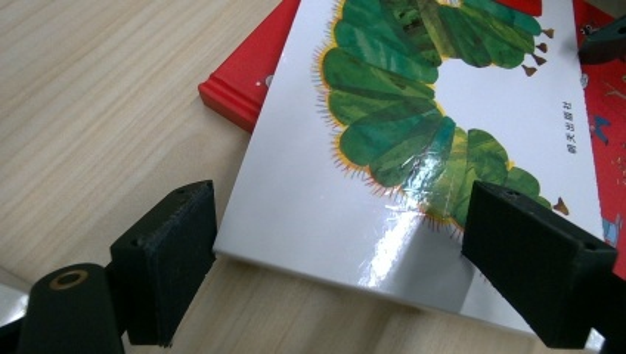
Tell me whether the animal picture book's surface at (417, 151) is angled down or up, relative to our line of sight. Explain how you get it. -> Normal (right, down, forward): [0.14, -0.33, -0.93]
Result: up
